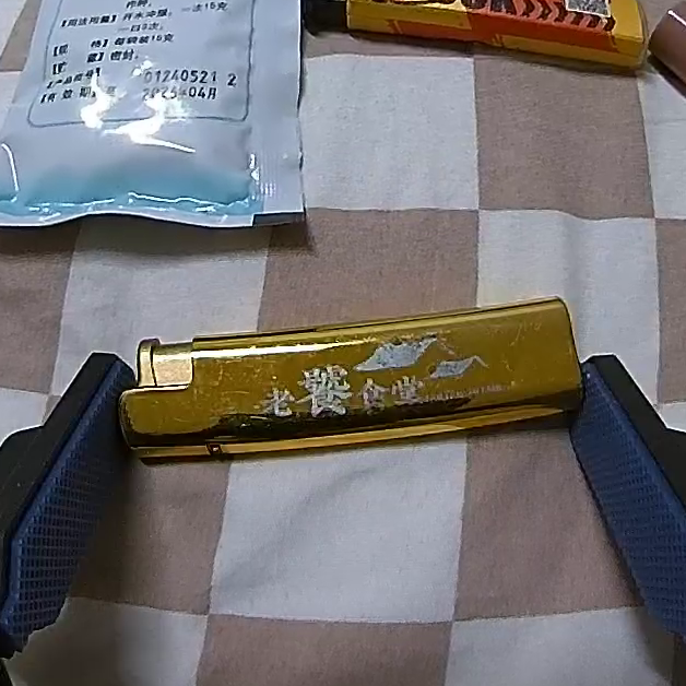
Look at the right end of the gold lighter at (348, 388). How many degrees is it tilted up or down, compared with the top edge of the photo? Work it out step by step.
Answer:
Ends: right (576, 351); left (119, 409)
Result: Up by 7°.
